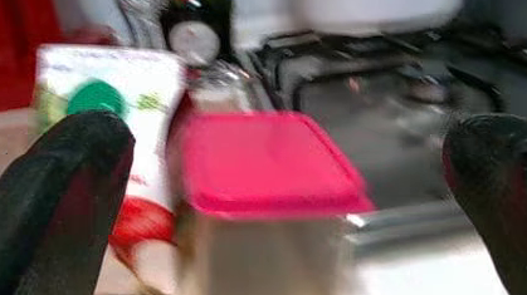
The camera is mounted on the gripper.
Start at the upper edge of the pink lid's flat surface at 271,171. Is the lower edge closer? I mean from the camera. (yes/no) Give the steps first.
Normal (right, down, forward): (-0.01, -0.89, -0.46)
Result: yes
